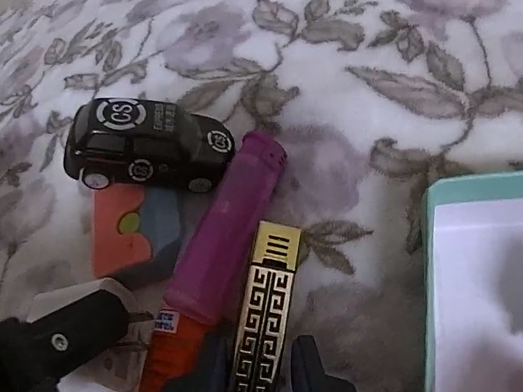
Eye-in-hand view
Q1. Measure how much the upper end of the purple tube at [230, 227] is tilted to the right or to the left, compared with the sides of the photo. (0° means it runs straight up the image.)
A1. 24° right

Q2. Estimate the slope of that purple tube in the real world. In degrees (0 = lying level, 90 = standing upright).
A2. 12°

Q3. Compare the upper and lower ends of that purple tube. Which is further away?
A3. upper

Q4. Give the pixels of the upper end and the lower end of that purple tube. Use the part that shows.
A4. [271, 137] and [190, 317]

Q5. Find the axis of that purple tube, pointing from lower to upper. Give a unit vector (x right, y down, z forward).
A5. [0.32, -0.76, 0.57]

